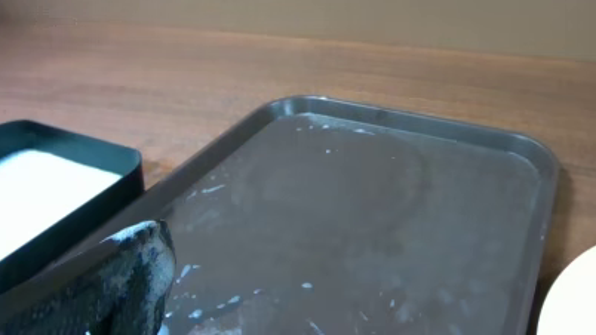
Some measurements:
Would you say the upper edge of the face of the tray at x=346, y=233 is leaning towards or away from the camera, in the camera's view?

Away from the camera.

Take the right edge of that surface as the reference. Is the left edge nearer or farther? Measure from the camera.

Farther.

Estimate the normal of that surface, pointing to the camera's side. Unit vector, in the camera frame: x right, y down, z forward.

(-0.16, -0.79, -0.59)

